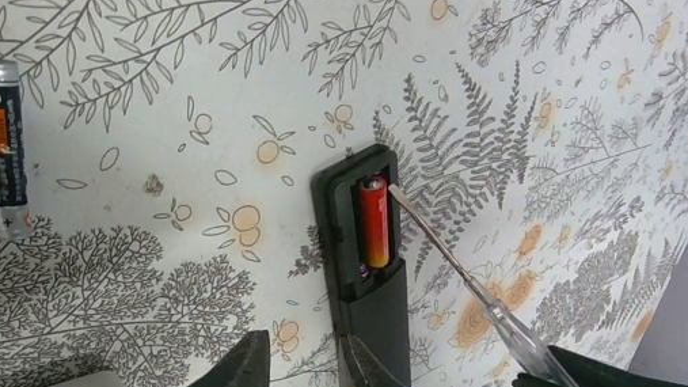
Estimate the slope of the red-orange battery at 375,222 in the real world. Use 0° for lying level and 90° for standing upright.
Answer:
1°.
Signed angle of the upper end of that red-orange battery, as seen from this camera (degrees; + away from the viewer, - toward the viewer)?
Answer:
-34
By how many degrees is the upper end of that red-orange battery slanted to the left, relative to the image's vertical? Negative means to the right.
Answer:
4
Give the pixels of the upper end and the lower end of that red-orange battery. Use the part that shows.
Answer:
372,175 and 378,268
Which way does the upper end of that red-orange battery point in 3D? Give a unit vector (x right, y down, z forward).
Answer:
(-0.09, -0.85, -0.51)
